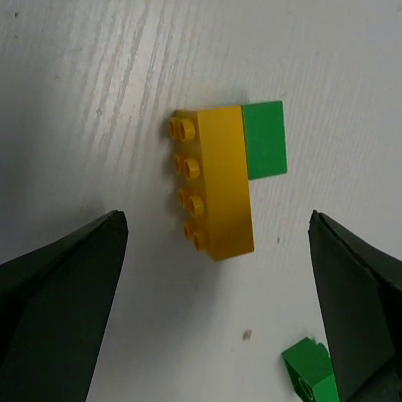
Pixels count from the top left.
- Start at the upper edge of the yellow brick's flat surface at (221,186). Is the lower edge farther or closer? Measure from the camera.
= farther
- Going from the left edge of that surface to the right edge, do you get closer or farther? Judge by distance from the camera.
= farther
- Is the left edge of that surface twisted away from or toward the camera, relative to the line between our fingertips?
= toward the camera
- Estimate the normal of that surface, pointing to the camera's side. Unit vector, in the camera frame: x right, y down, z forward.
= [0.31, 0.22, -0.93]
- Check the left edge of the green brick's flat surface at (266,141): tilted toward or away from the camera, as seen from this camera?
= toward the camera
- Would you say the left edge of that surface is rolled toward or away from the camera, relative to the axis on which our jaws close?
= toward the camera
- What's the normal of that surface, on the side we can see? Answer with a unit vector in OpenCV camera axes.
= [0.32, 0.22, -0.92]
